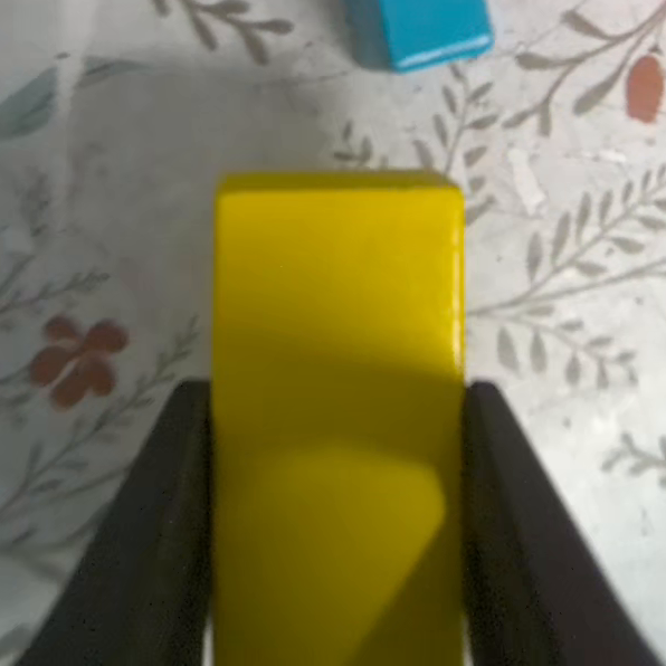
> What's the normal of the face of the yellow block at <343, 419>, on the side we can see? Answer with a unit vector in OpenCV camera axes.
[0.02, 0.29, -0.96]
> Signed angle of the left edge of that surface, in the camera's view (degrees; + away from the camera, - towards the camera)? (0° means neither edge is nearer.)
-2
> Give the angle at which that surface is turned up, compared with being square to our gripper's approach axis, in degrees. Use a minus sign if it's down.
33
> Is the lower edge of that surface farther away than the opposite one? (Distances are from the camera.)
yes
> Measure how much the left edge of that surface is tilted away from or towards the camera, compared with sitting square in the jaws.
1° towards the camera
